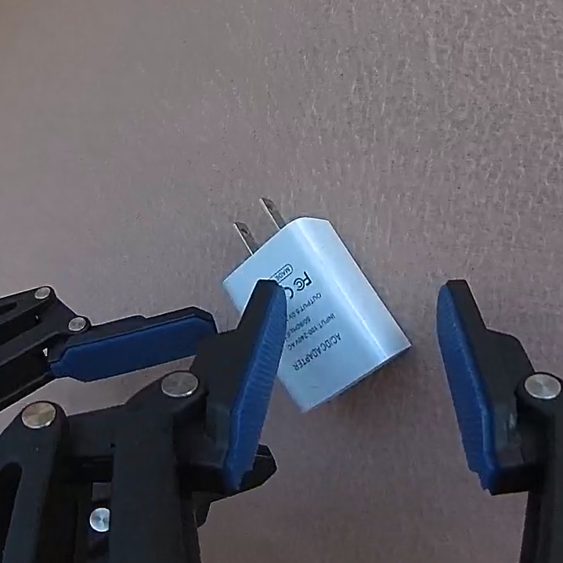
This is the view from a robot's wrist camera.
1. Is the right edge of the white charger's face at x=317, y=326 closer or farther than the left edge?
closer
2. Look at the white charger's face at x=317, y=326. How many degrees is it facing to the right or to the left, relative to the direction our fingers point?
to the left by 25°
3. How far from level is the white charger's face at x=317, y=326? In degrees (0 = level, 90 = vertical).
2°
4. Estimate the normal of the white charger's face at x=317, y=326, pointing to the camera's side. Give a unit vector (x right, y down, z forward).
x=-0.53, y=0.03, z=-0.85
